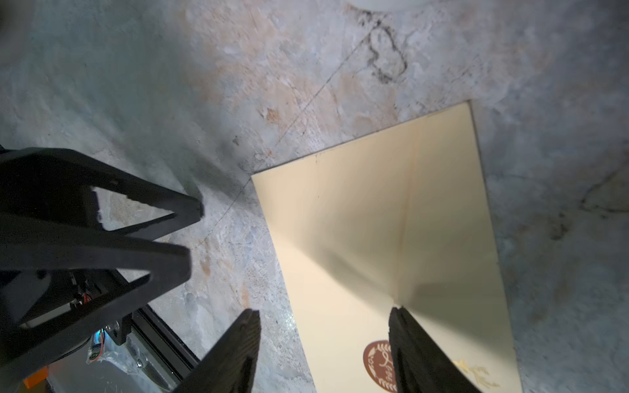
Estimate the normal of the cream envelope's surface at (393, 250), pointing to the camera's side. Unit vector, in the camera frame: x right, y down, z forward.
(-0.41, 0.25, -0.88)
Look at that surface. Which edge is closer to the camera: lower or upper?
upper
